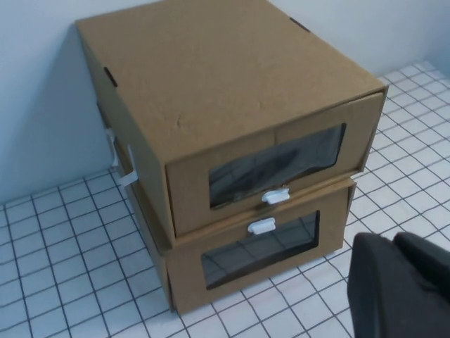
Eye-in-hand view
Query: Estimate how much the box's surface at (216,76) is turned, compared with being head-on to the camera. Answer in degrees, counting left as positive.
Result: 4
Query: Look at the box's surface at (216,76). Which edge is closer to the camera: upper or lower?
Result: lower
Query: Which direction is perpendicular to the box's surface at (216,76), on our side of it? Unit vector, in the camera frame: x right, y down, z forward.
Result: (-0.02, -0.71, -0.70)
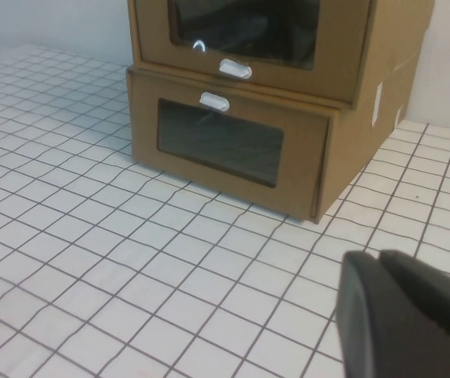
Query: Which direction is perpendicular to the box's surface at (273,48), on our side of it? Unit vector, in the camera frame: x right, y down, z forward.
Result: (-0.51, 0.50, -0.70)
